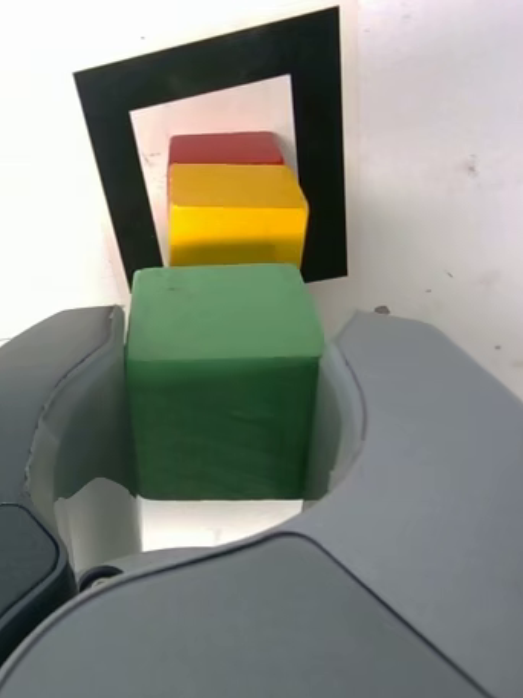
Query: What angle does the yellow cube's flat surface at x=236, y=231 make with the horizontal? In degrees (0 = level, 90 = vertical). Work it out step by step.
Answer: Normal (right, down, forward): [0.11, 0.52, -0.85]
Up: [0.10, 0.56, -0.82]
Result: 2 deg
